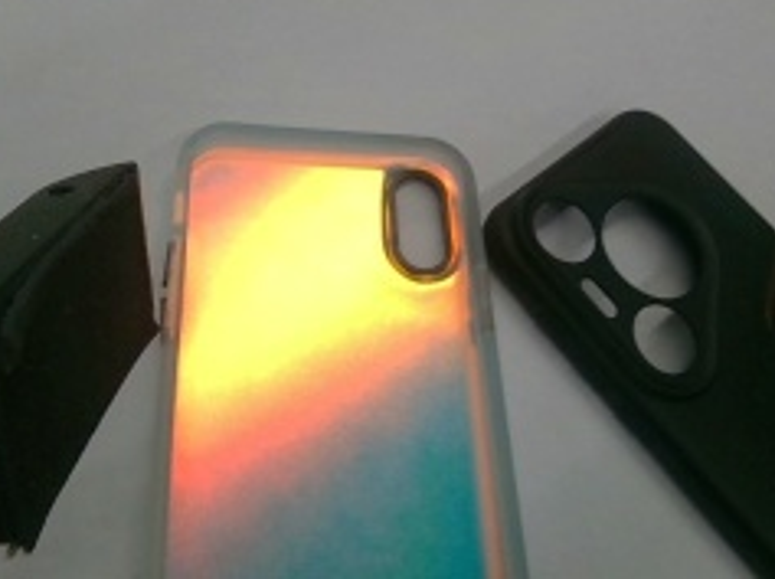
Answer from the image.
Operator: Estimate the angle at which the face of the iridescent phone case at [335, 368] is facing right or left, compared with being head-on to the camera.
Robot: 10° right.
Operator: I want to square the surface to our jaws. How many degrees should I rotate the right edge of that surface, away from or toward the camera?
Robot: Turn it 13° toward the camera.
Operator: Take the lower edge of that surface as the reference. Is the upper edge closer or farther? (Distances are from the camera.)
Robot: Farther.
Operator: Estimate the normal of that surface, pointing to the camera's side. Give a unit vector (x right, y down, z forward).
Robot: (0.23, -0.35, -0.91)
